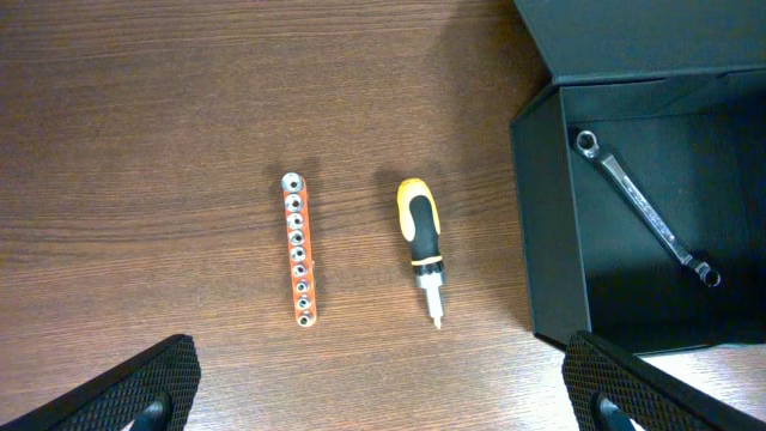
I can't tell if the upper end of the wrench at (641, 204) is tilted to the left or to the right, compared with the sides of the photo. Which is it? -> To the left
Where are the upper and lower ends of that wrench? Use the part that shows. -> (581, 131) and (710, 289)
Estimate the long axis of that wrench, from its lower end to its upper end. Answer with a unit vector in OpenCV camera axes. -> x=-0.62, y=-0.78, z=0.03
